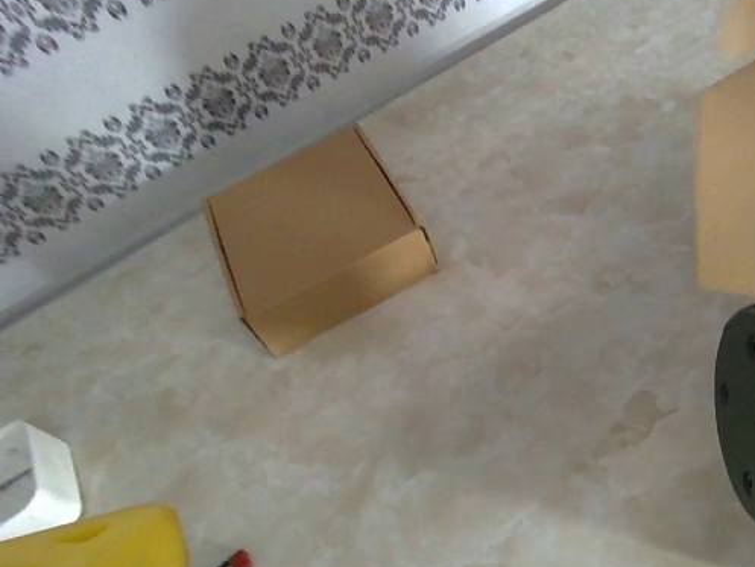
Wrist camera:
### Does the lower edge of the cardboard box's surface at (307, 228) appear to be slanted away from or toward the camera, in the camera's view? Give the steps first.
Normal (right, down, forward): x=-0.31, y=-0.59, z=-0.75
Result: Toward the camera.

